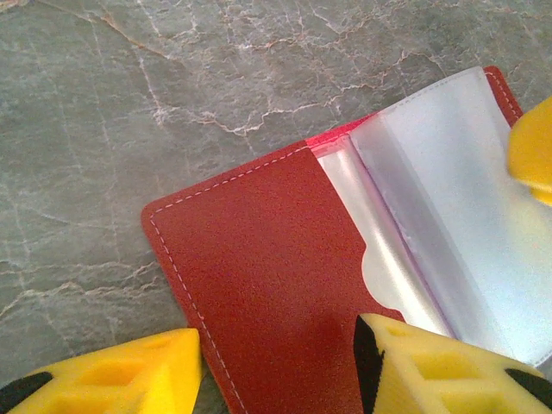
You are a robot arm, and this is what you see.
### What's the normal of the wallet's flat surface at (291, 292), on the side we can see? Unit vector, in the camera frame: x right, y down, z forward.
[0.22, -0.17, -0.96]

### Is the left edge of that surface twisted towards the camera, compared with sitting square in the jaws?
Yes

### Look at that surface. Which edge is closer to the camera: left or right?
Left

